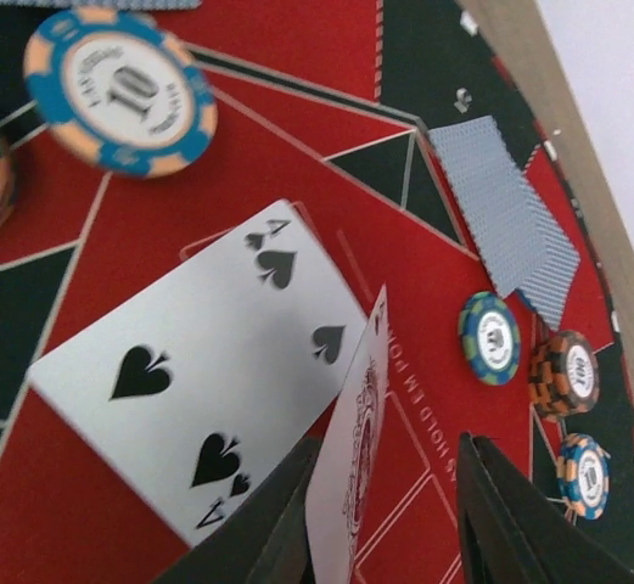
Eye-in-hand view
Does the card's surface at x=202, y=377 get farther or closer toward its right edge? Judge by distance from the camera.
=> Farther
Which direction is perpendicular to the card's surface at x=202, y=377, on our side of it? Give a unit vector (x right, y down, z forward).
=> x=0.55, y=-0.19, z=-0.81
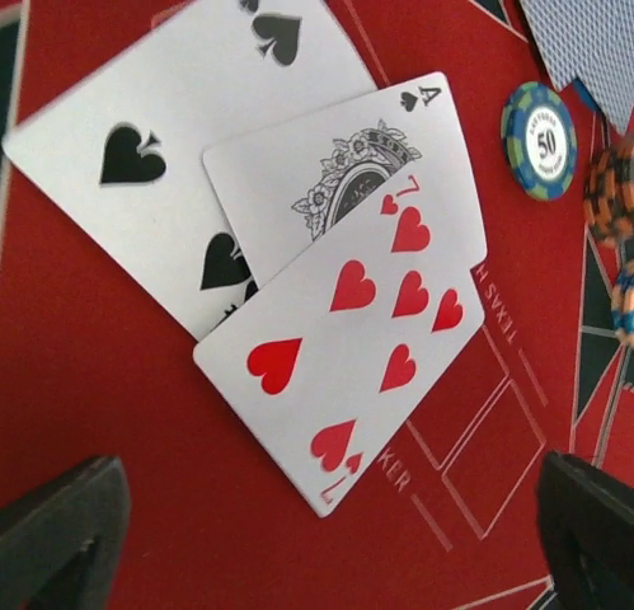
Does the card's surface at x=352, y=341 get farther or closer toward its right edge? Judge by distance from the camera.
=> Farther
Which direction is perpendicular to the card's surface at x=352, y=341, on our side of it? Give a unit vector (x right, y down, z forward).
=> x=0.57, y=0.06, z=-0.82
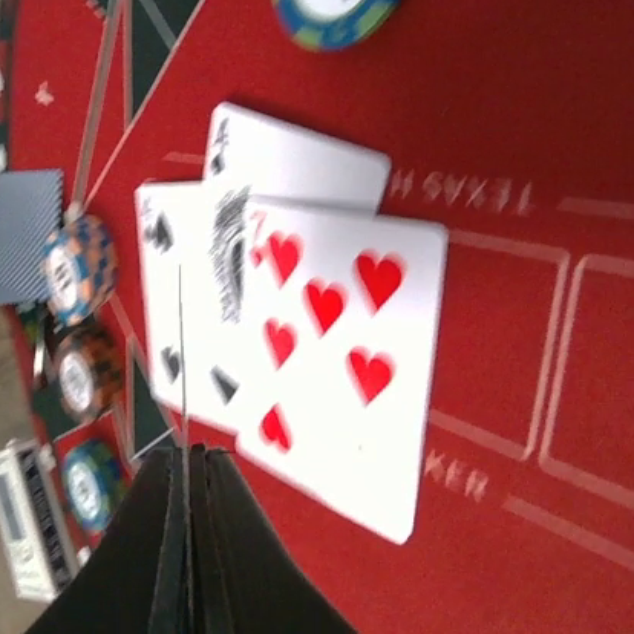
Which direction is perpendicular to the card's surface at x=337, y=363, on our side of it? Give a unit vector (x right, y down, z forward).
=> x=-0.60, y=0.23, z=-0.77
